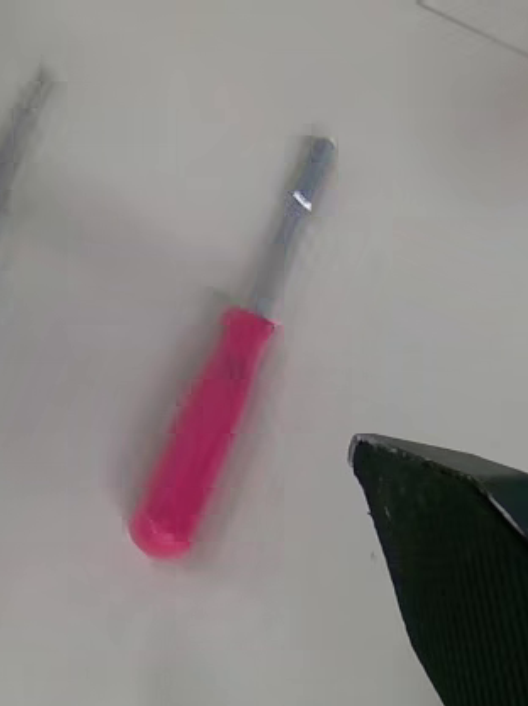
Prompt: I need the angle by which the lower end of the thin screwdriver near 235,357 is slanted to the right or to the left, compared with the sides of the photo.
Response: left by 23°

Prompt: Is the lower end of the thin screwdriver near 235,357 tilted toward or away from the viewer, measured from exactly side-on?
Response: toward

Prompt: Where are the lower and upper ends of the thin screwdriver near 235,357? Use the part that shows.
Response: 150,555 and 328,139

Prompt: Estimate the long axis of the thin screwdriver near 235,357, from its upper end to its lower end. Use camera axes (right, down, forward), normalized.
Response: [-0.28, 0.74, -0.61]

